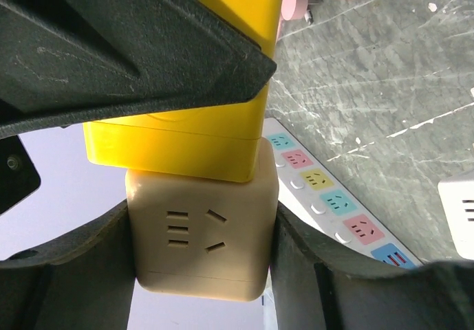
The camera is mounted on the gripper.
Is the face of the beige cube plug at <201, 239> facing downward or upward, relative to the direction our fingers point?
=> Up
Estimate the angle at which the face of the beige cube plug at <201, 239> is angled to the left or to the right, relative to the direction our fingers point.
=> 3° left
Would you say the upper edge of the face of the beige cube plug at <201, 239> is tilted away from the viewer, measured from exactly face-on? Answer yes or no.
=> No
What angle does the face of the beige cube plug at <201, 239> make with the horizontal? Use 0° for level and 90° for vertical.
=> 62°
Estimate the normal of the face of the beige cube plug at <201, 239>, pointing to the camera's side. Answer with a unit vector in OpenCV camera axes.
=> [-0.01, 0.43, -0.90]
